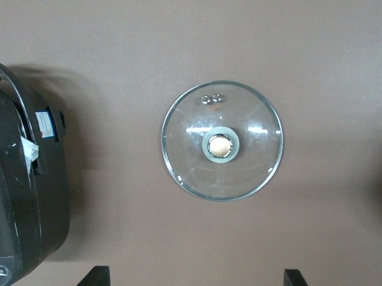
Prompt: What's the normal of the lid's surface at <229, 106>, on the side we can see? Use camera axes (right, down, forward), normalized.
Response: (-0.13, 0.11, -0.99)

